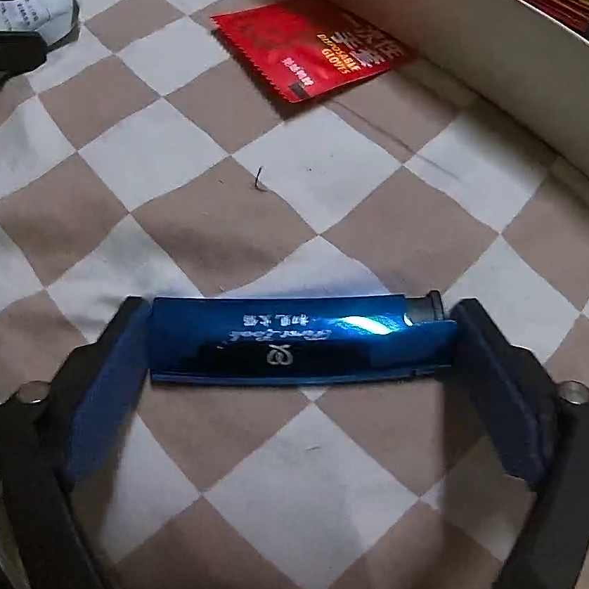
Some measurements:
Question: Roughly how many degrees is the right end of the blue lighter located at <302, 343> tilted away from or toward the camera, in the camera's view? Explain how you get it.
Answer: Ends: right <457, 334>; left <148, 339>
Axis, left to right (right, down, forward): (1.00, -0.01, 0.02)
Result: 2° away from the camera.

